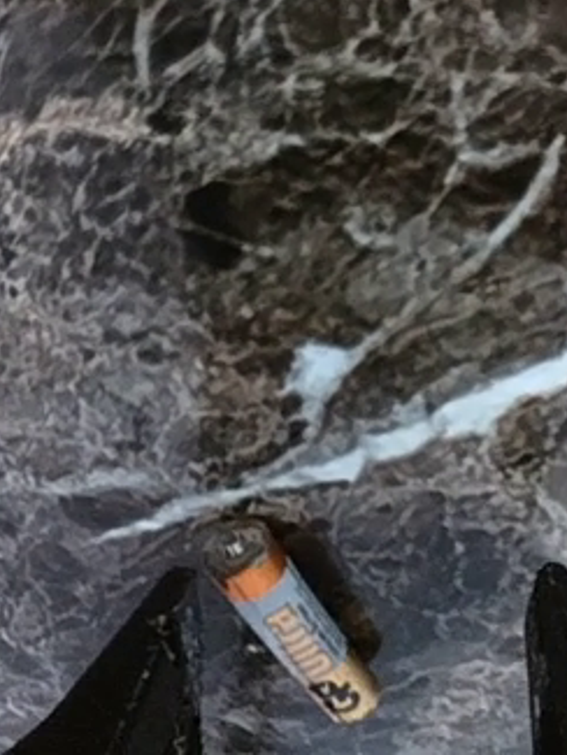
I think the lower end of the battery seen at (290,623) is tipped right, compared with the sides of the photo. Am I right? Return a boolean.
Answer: True
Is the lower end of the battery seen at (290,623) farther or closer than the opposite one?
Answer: Farther
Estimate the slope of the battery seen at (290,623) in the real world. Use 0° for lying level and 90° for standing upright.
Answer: 3°
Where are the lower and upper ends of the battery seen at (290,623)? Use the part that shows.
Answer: (366,717) and (217,526)
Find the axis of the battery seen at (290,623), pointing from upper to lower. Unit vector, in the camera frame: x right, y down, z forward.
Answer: [0.42, 0.77, 0.48]
